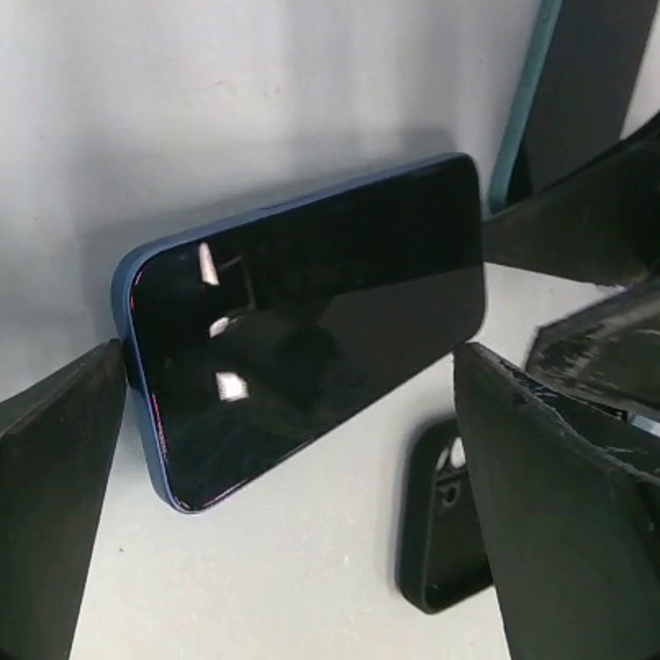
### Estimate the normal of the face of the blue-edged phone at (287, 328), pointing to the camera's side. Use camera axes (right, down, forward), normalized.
[0.69, 0.18, -0.70]

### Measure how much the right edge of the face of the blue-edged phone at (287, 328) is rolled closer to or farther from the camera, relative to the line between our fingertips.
farther from the camera by 41 deg

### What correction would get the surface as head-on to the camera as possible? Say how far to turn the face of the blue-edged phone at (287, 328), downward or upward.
turn it upward by 14 deg

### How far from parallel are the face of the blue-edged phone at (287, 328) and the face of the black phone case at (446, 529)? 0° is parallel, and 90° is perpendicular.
3 deg

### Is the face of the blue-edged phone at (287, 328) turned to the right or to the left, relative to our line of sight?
to the right

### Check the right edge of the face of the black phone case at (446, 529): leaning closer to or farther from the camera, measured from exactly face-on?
farther from the camera

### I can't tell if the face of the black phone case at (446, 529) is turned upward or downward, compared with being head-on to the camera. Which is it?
downward

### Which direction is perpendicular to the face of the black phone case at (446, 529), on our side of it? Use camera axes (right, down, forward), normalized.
[0.64, 0.18, -0.74]

